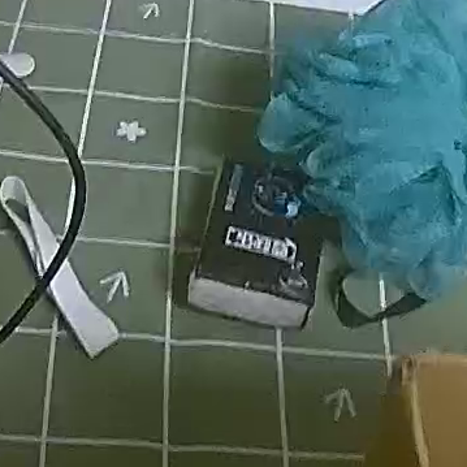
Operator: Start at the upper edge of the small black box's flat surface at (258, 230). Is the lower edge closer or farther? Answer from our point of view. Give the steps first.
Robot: Normal (right, down, forward): [0.18, -0.66, -0.73]
Result: Closer.
